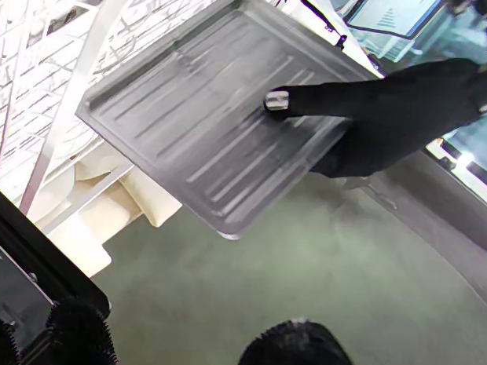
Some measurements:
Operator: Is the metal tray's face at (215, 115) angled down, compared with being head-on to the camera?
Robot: No
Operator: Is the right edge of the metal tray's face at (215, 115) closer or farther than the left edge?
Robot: Farther
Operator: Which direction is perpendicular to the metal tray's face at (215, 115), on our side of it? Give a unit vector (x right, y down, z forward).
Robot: [0.47, -0.51, -0.72]
